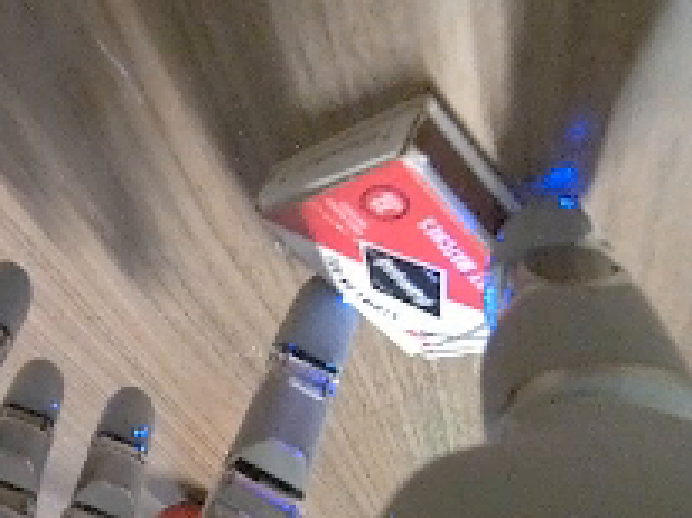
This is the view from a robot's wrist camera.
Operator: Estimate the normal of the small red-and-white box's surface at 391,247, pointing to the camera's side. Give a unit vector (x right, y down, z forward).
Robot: (-0.37, 0.73, -0.58)
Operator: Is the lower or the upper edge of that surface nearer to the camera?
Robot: upper
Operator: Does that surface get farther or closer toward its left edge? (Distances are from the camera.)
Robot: farther
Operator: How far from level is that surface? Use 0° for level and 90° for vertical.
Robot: 10°
